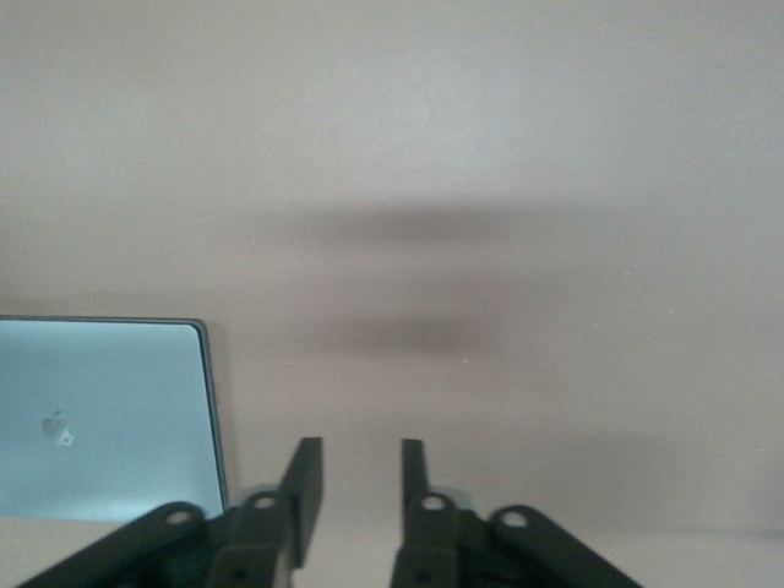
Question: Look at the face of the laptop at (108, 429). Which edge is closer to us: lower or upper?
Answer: The upper edge.

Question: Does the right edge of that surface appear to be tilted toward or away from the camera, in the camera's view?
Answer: Toward the camera.

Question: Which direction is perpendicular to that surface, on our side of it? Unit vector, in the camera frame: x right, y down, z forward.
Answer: (-0.10, 0.26, -0.96)

